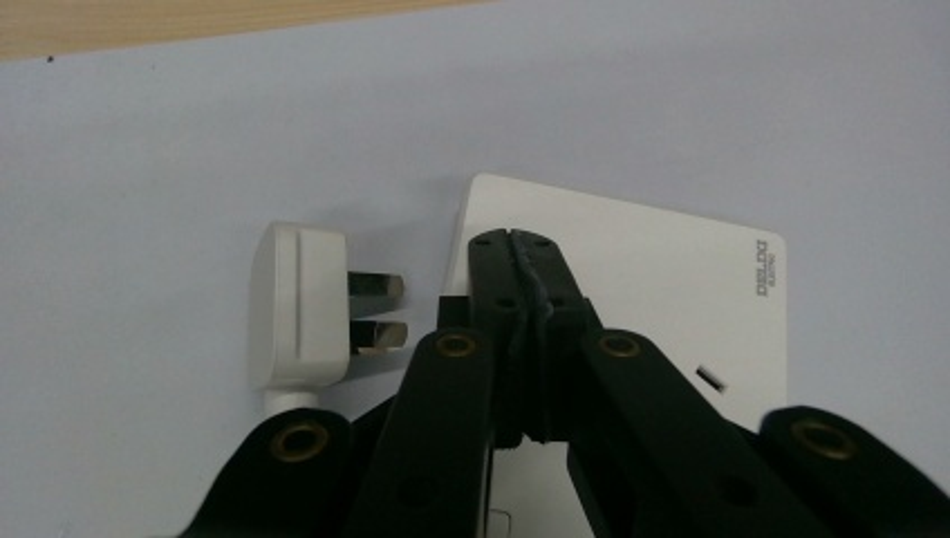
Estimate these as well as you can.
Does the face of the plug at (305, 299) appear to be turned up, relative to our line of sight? Yes.
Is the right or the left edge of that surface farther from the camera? The right edge.
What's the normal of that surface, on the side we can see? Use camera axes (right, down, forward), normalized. (0.52, -0.27, -0.81)
